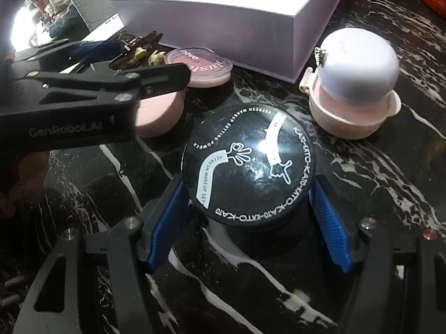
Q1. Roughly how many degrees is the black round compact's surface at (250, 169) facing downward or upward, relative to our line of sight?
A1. Upward by 21 degrees.

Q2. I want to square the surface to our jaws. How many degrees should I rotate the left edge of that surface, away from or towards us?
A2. Turn it towards us by 7 degrees.

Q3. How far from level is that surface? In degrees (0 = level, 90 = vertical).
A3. 1 degree.

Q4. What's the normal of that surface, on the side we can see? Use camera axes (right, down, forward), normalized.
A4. [-0.22, -0.36, -0.90]

